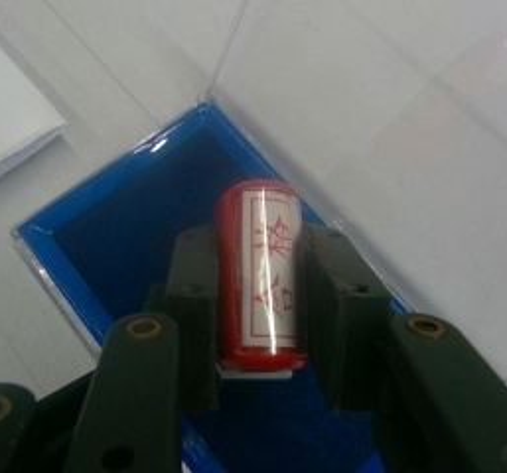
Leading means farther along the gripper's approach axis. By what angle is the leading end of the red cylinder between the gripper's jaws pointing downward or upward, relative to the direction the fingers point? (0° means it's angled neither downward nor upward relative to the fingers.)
52 deg upward
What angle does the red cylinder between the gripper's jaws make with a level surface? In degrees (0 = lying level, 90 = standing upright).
2 deg
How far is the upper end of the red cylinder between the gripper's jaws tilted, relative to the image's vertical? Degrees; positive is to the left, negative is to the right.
2
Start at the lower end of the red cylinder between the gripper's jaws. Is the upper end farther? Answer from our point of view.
yes
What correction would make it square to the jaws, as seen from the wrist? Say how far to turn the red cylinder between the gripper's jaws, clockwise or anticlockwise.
0 deg
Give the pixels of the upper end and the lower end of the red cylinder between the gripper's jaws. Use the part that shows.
x=256, y=181 and x=263, y=371
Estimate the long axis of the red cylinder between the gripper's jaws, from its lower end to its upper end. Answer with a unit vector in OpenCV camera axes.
[-0.03, -0.94, 0.34]
